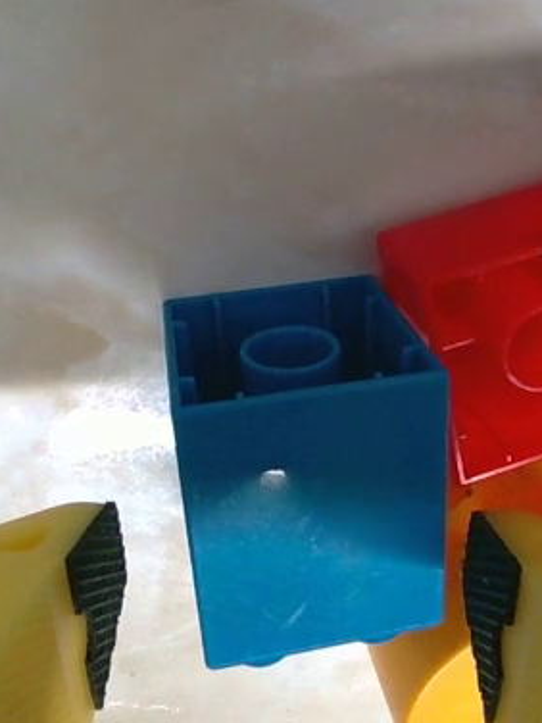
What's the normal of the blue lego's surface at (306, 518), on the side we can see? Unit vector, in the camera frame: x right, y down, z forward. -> x=0.14, y=0.44, z=-0.89
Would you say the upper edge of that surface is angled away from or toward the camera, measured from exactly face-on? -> toward the camera
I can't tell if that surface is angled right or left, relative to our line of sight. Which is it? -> right
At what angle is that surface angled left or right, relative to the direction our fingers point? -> 10° right
